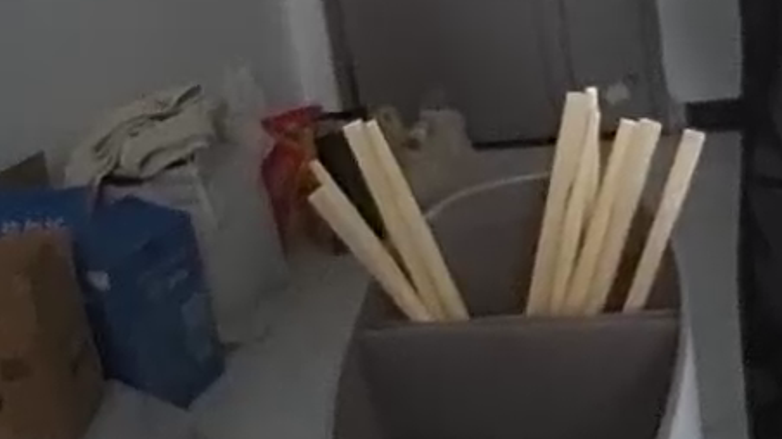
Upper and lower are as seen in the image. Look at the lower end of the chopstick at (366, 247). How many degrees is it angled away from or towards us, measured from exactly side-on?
2° away

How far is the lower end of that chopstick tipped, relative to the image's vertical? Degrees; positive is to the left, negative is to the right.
-38

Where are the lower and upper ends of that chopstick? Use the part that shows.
(425, 322) and (307, 171)

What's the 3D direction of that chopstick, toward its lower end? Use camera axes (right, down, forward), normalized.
[0.61, 0.79, 0.03]

